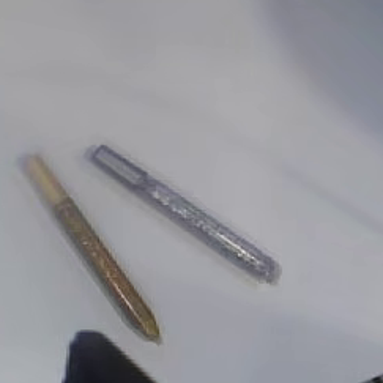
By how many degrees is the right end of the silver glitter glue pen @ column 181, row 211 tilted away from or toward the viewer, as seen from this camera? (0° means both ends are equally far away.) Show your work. Ends: right column 278, row 279; left column 92, row 148
Axis, left to right (right, down, forward): (0.78, 0.59, 0.20)
Result: 12 degrees away from the viewer.
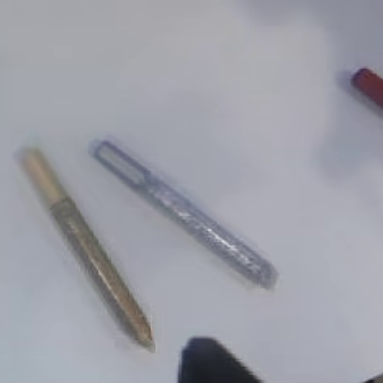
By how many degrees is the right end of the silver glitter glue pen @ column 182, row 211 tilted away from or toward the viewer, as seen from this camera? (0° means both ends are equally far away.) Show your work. Ends: right column 275, row 284; left column 95, row 143
Axis, left to right (right, down, forward): (0.76, 0.61, 0.21)
Result: 13 degrees away from the viewer.
